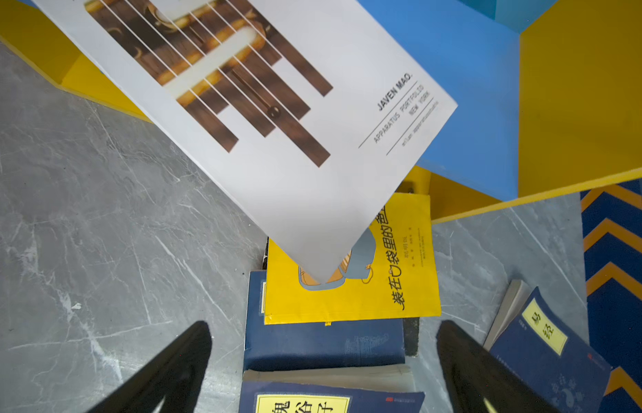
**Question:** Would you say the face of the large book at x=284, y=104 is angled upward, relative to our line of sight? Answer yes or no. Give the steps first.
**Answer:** Normal (right, down, forward): (0.19, -0.18, -0.96)
Result: yes

